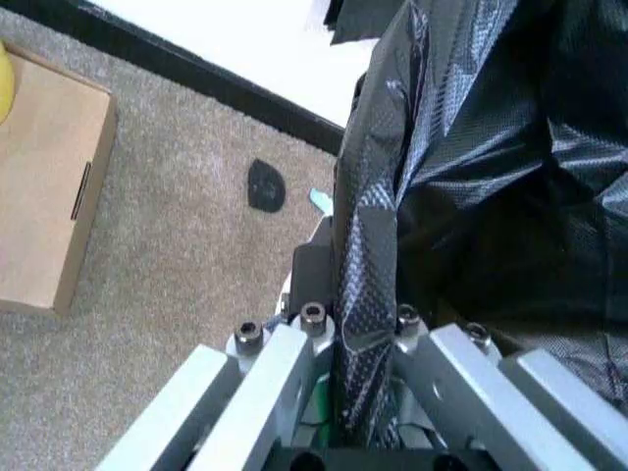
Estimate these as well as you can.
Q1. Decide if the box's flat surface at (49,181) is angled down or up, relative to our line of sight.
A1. up

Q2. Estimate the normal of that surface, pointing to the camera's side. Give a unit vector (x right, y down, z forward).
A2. x=0.49, y=-0.28, z=-0.83

